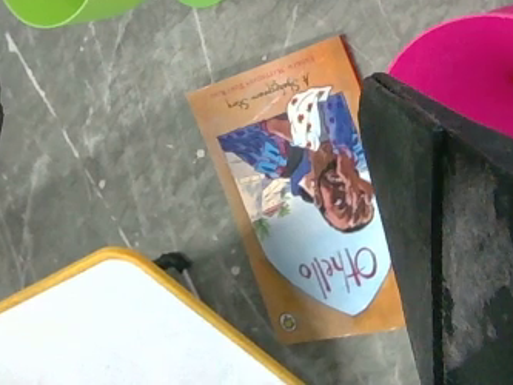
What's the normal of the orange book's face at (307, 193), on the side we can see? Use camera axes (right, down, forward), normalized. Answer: (-0.40, 0.30, -0.87)
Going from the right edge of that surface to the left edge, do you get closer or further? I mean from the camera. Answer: Further
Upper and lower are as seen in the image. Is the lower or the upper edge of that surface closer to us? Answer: Upper
